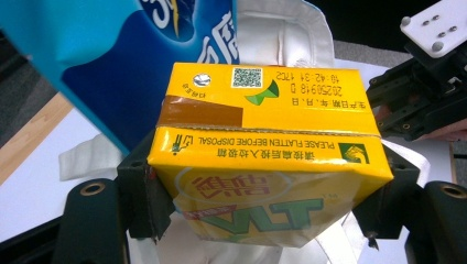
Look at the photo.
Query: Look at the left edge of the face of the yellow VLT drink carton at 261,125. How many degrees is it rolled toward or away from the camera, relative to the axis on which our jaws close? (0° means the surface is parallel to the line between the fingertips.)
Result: Away by 1°.
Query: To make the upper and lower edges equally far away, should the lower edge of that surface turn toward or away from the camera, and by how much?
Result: Turn it away from the camera by 31°.
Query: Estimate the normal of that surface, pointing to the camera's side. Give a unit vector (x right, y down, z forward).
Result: x=-0.01, y=-0.49, z=-0.87
